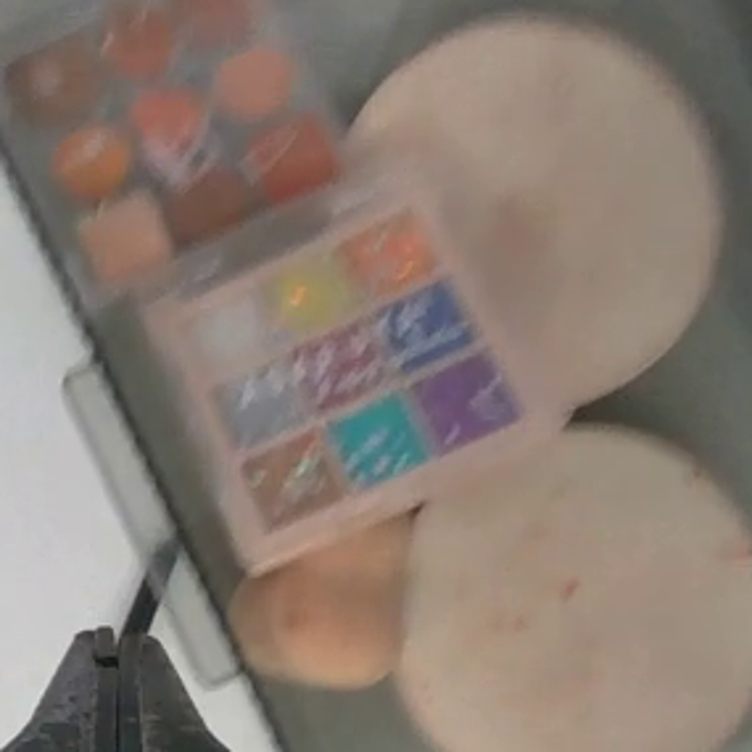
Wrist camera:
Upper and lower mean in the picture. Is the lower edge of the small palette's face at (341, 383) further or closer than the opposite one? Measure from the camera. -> Closer
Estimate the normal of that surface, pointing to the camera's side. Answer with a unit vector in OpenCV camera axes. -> [-0.11, -0.38, -0.92]
